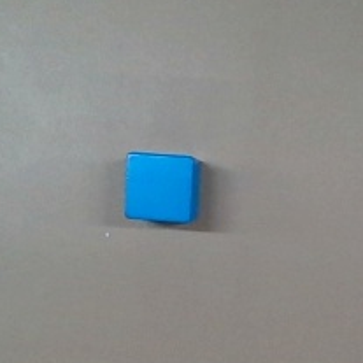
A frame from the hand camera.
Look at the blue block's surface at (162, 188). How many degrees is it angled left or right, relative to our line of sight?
8 degrees left.
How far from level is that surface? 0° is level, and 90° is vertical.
3 degrees.
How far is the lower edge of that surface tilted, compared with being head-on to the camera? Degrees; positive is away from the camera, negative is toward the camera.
-3
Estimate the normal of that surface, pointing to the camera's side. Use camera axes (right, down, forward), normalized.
x=-0.11, y=-0.06, z=-0.99
